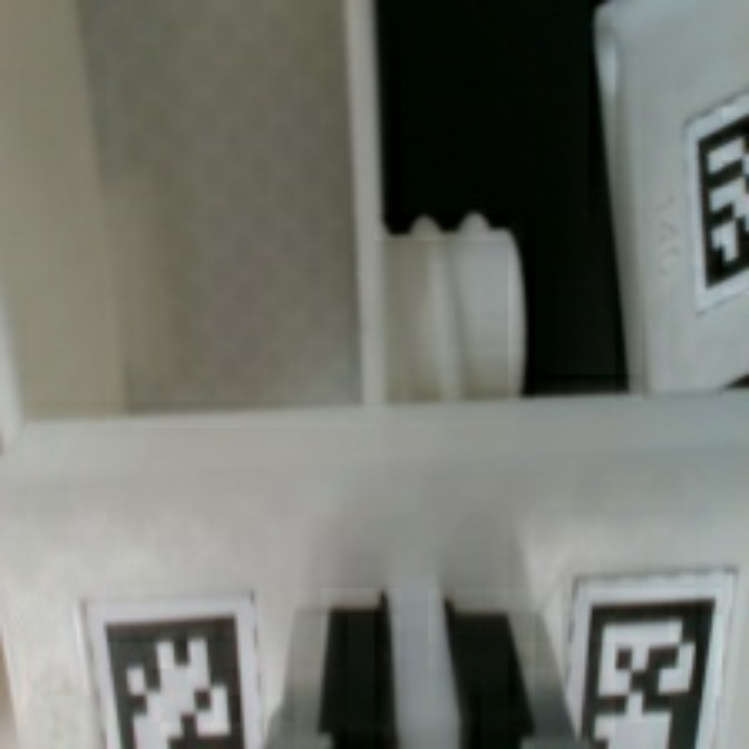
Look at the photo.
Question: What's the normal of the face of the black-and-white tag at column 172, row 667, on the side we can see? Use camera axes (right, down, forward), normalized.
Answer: (0.04, 0.33, -0.94)

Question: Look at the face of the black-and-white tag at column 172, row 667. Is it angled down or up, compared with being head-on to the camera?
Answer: Down

